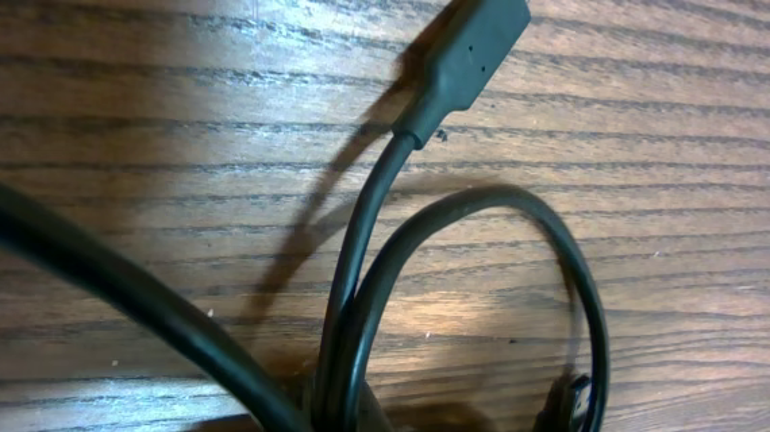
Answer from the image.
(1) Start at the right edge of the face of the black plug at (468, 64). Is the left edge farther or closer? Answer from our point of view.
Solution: closer
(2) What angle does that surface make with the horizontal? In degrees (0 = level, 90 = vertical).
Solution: 4°
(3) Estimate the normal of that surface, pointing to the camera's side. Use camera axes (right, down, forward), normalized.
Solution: [0.52, 0.29, -0.80]
